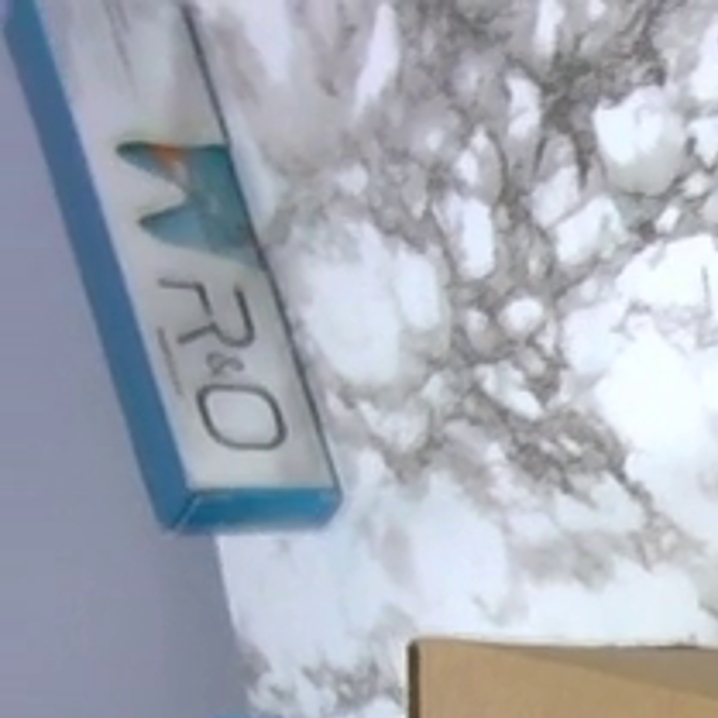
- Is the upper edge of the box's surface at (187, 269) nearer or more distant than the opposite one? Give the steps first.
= Normal (right, down, forward): x=0.34, y=-0.49, z=-0.80
Result: more distant
